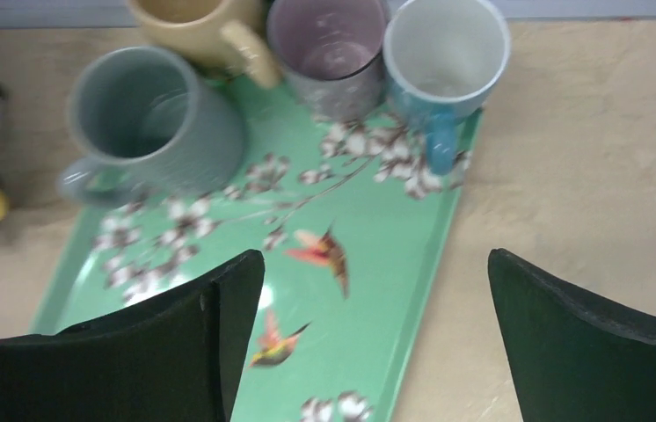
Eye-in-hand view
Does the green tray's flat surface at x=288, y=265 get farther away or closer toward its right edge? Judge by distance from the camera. Closer.
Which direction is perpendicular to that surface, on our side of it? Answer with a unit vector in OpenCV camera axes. (-0.15, -0.15, -0.98)
